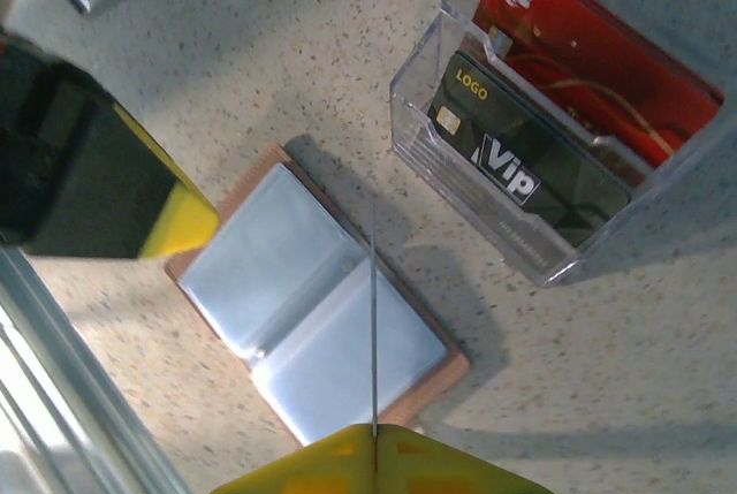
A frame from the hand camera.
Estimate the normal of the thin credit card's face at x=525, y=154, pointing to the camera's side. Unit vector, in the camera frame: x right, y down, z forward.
[-0.71, 0.48, -0.51]
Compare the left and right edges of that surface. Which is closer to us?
right
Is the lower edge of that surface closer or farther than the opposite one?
farther
